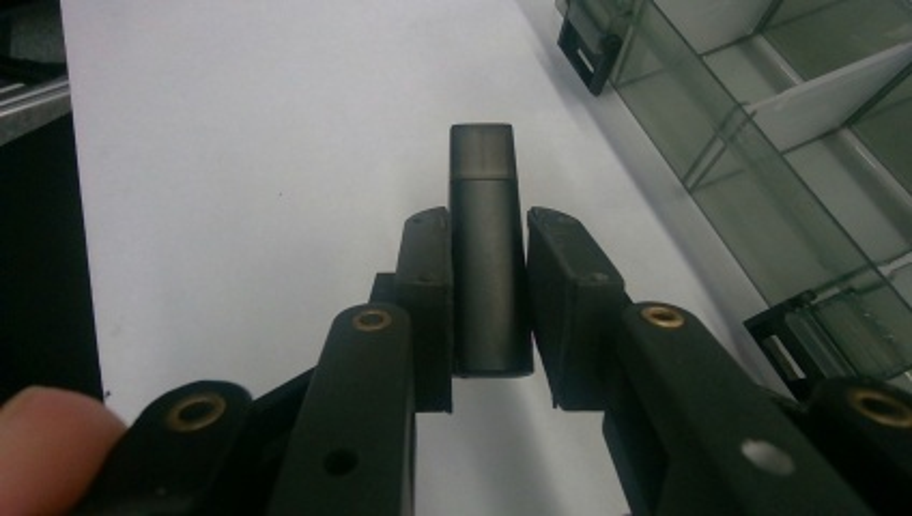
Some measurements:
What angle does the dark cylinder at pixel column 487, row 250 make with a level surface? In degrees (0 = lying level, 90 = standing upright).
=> 4°
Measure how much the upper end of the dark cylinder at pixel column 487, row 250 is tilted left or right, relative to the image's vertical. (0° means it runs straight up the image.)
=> Left by 4°
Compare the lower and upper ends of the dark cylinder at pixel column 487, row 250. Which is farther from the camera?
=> The upper end
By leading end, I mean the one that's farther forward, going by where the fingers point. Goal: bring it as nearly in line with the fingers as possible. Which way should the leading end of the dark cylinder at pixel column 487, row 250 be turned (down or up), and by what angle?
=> Turn it down by 46°
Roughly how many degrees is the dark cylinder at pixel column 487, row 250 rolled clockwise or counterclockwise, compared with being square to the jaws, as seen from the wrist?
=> Counterclockwise by 3°
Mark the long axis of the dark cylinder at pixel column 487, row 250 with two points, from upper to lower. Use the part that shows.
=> column 478, row 124 and column 495, row 376
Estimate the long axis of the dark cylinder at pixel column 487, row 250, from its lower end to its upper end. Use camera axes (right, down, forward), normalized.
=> (-0.03, -0.90, 0.43)
